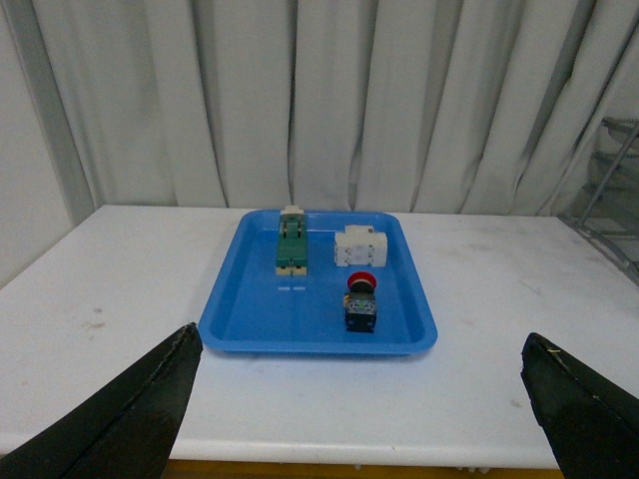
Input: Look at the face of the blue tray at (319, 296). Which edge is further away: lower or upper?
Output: Upper.
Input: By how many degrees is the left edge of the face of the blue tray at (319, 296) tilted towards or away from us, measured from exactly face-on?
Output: 1° towards.
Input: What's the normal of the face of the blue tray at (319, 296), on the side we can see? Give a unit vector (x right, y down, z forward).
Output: x=0.01, y=-0.86, z=-0.51
